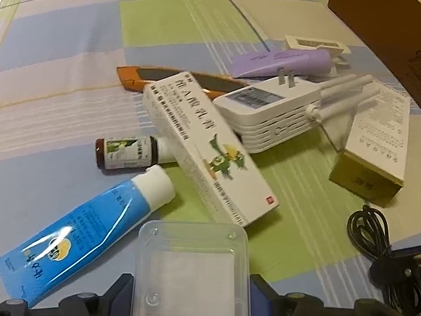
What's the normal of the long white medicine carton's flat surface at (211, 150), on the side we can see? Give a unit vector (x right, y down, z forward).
(0.25, -0.44, -0.86)
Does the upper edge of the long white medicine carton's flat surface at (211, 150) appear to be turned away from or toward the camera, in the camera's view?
away
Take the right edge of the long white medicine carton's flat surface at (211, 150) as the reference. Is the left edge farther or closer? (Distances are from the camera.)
closer
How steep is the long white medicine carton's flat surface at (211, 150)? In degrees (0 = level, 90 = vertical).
14°
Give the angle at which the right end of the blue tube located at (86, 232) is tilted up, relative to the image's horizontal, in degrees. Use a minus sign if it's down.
35
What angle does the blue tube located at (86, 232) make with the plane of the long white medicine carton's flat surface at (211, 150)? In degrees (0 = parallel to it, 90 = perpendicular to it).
11°
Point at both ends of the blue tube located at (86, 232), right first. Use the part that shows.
(169, 175) and (5, 291)
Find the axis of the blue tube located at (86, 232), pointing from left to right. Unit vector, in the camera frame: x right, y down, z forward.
(0.80, -0.53, 0.28)
